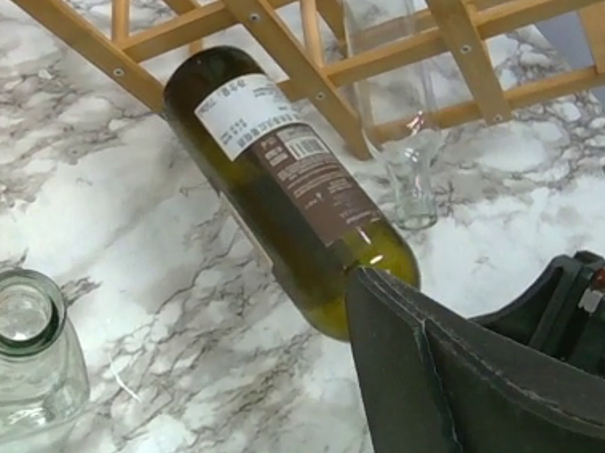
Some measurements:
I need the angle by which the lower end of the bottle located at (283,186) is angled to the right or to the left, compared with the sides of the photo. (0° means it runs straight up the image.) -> 35° to the right
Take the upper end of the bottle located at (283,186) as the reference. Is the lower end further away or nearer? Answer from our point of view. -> nearer
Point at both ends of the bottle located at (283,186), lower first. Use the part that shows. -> (377,319) and (191,56)
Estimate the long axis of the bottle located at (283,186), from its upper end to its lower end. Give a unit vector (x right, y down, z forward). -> (0.54, 0.79, -0.30)
